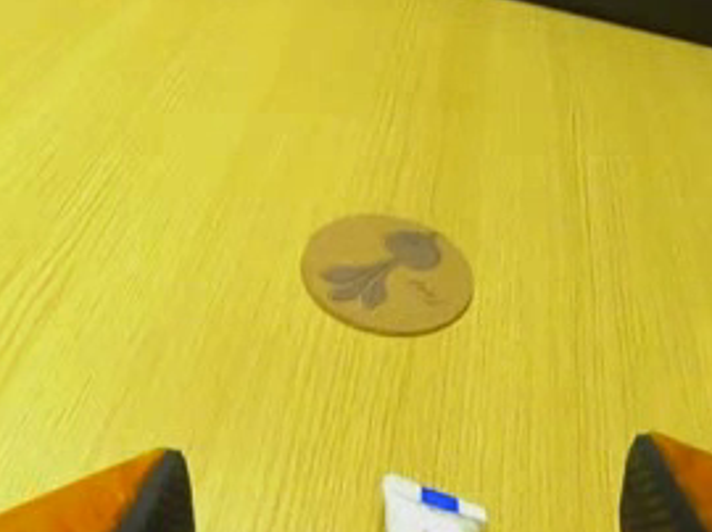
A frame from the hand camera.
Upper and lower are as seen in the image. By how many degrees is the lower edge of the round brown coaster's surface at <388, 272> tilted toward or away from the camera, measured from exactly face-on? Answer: toward the camera by 44 degrees
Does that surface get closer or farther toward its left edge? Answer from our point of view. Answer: closer
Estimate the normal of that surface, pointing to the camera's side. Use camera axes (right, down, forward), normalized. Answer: [0.15, -0.69, -0.71]
